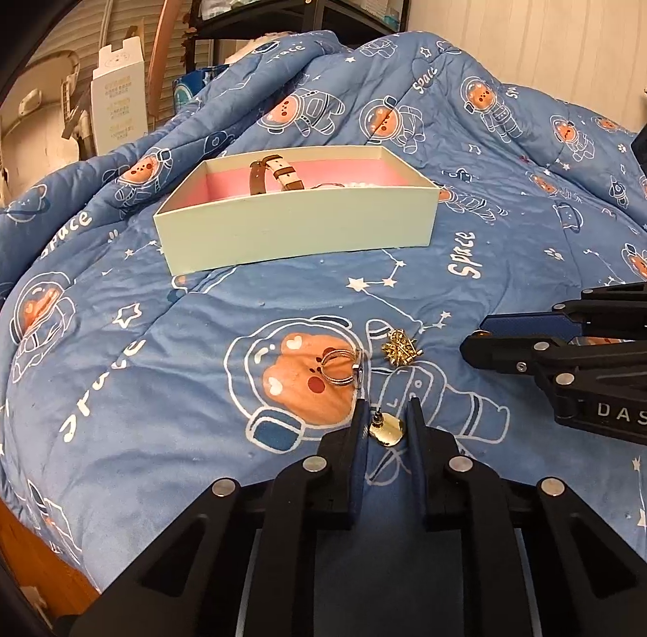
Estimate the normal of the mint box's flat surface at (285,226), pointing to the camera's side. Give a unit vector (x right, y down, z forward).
x=0.15, y=0.67, z=-0.73
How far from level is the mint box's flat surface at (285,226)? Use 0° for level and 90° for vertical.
88°.
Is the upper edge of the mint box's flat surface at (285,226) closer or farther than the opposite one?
Closer.
